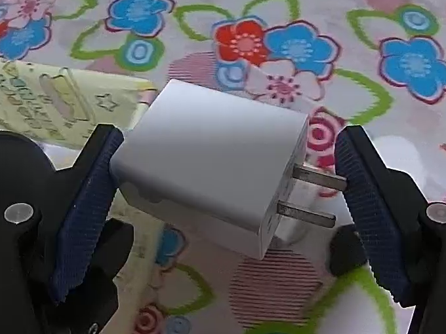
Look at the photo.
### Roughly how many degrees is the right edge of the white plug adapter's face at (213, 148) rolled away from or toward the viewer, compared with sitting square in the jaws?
6° toward the viewer.

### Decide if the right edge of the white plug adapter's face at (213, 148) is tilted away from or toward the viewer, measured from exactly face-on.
Toward the viewer.

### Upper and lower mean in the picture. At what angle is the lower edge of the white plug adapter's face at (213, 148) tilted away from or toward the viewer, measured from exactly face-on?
34° toward the viewer.

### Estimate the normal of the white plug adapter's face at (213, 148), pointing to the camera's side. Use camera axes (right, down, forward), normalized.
x=-0.11, y=-0.51, z=-0.85

